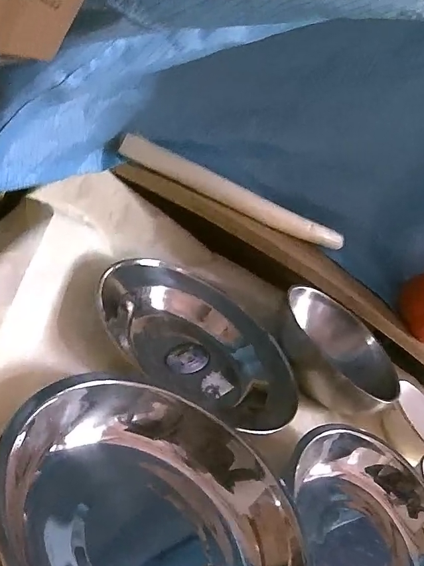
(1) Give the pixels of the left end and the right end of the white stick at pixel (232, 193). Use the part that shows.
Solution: (119, 146) and (339, 251)
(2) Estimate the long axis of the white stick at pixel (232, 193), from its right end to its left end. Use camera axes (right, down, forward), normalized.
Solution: [-0.85, -0.34, -0.40]
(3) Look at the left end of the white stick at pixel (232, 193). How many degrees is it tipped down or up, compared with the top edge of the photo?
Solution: Up by 25 deg.
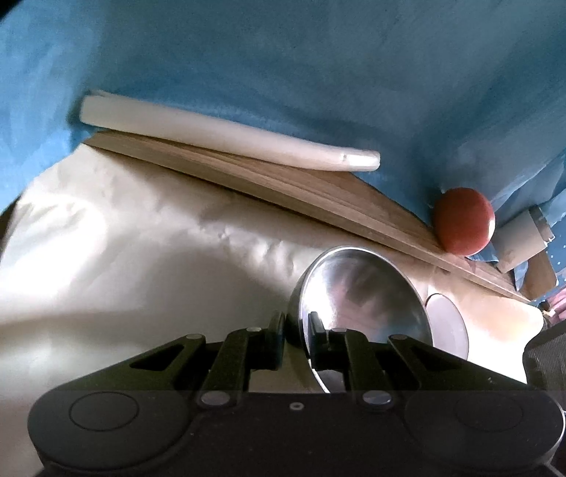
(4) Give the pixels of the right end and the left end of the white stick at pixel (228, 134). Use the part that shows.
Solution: (374, 177) and (80, 112)
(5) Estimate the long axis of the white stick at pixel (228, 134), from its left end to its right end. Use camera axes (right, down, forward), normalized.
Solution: [0.88, 0.10, 0.46]
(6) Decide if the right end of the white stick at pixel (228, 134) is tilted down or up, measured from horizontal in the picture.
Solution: Down.
